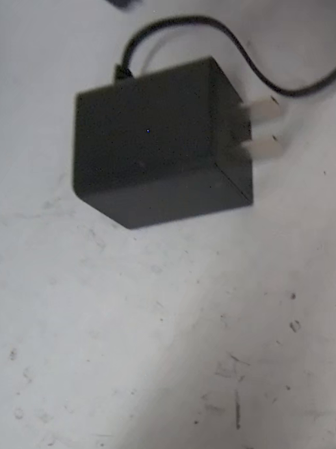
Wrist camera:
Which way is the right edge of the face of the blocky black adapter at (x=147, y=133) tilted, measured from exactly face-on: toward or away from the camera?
toward the camera
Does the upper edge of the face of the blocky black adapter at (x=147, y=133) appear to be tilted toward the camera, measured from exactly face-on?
no
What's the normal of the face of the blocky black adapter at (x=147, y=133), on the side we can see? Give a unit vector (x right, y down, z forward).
x=-0.59, y=-0.37, z=-0.72
